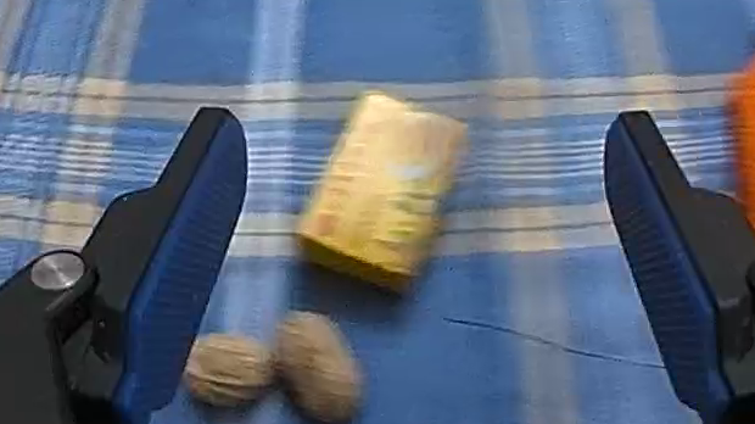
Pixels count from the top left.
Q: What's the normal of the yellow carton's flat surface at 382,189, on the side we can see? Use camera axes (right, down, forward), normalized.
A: (0.08, -0.35, -0.93)
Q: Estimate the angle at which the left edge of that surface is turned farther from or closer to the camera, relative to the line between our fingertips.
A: 8° closer.
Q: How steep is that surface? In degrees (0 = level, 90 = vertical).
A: 5°.
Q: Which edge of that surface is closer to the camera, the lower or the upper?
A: Lower.
